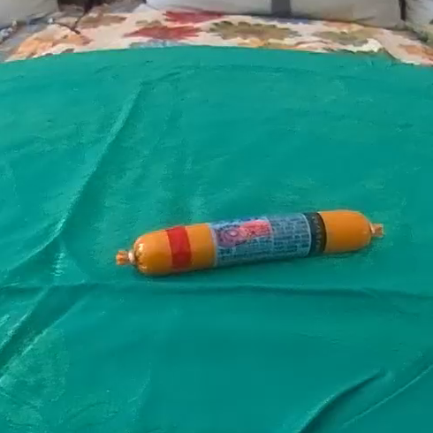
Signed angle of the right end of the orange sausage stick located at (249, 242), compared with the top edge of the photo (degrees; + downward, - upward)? -7
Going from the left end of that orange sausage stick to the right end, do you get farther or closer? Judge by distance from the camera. farther
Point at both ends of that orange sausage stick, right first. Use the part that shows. (382, 229) and (116, 262)
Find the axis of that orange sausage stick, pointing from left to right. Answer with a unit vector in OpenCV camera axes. (0.96, -0.13, 0.23)
